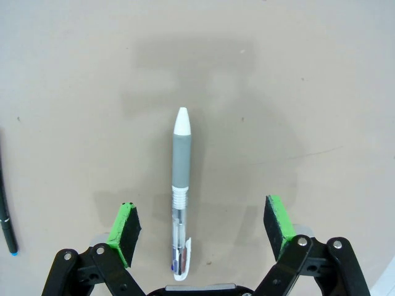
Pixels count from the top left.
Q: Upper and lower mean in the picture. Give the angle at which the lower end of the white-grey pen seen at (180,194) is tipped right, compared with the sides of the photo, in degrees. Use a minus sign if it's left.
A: -1
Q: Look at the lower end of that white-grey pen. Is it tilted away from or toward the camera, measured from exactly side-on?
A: Away from the camera
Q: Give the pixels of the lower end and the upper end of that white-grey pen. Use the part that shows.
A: (179,281) and (182,107)
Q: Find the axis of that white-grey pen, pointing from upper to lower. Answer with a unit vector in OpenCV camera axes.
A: [-0.05, 0.96, 0.29]
